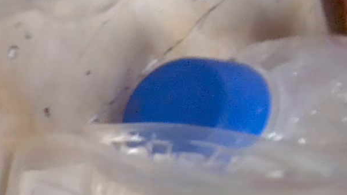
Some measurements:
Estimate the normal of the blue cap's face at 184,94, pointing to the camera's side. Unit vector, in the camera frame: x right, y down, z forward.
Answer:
[-0.24, -0.27, -0.93]
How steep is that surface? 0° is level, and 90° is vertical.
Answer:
78 deg
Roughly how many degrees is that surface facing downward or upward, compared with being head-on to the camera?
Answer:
17 deg up
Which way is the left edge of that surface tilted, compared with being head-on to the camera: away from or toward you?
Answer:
away
